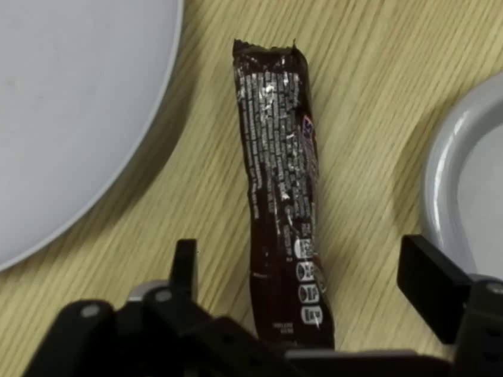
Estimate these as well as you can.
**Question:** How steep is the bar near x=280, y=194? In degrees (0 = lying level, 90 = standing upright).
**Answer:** 2 degrees

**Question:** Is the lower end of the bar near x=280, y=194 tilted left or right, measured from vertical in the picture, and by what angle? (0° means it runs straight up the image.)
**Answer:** right by 4 degrees

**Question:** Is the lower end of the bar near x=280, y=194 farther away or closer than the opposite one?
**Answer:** closer

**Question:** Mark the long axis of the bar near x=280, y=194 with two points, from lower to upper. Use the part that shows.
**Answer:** x=291, y=349 and x=270, y=34

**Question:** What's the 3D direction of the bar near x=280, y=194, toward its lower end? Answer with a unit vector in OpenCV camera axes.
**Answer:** (0.06, 0.99, -0.15)

